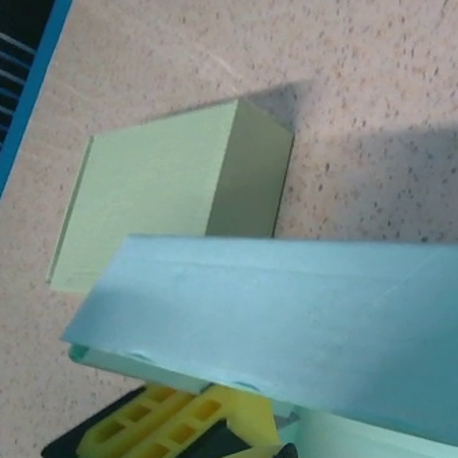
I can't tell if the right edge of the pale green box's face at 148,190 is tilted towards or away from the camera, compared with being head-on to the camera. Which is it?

towards

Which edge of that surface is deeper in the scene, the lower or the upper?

upper

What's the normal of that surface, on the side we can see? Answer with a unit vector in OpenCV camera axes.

[-0.77, -0.29, -0.57]

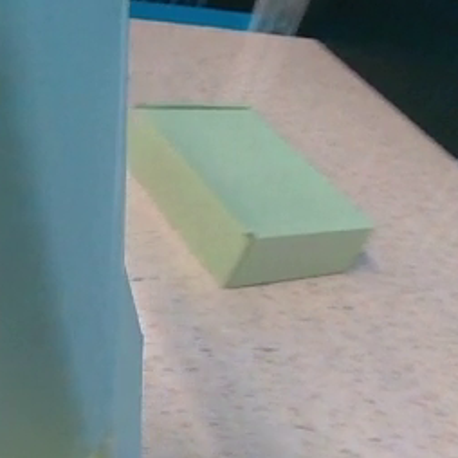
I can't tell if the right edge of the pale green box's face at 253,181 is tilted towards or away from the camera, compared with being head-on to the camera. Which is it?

away

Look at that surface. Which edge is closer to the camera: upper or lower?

lower

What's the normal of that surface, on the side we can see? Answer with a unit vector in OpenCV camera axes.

[0.35, -0.77, -0.53]

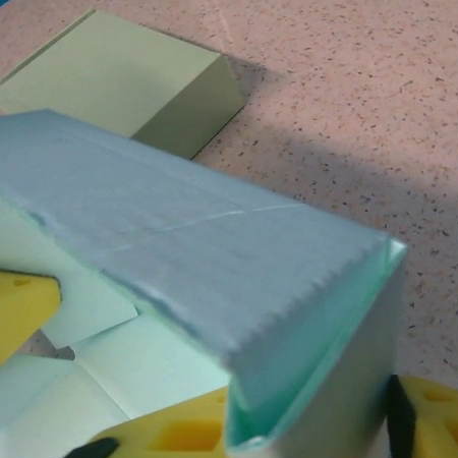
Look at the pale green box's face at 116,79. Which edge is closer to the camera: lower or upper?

lower

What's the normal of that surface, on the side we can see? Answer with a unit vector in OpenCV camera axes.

[-0.41, -0.50, -0.76]

